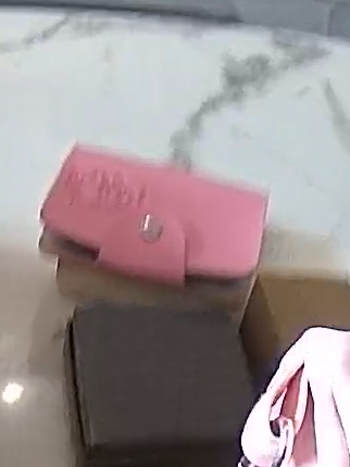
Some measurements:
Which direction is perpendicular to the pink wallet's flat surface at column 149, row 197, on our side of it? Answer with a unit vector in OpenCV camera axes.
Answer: x=0.20, y=-0.74, z=-0.65
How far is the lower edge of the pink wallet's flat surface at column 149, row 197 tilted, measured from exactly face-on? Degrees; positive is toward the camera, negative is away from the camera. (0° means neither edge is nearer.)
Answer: 51
